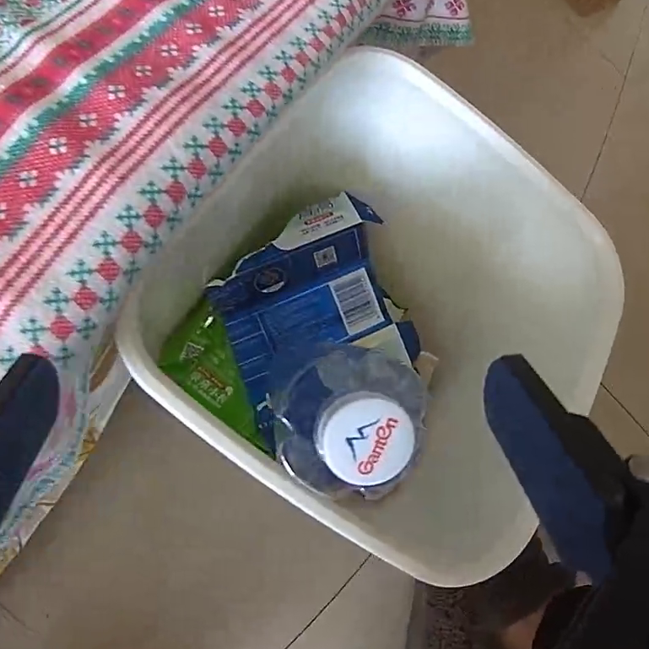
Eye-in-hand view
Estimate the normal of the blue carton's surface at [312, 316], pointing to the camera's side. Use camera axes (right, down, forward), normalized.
(0.22, 0.10, -0.97)

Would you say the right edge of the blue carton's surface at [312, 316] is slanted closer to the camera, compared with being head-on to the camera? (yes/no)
No

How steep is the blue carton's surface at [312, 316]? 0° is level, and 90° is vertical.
20°

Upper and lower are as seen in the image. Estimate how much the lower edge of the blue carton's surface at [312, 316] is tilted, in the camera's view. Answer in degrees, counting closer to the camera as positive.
-5

